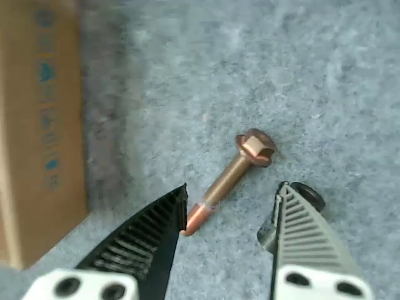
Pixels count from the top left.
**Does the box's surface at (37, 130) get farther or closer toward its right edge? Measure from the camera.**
Farther

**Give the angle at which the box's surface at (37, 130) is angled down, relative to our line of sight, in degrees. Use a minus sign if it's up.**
10

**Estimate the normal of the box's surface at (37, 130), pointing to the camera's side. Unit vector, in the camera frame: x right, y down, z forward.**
[0.97, 0.15, -0.20]

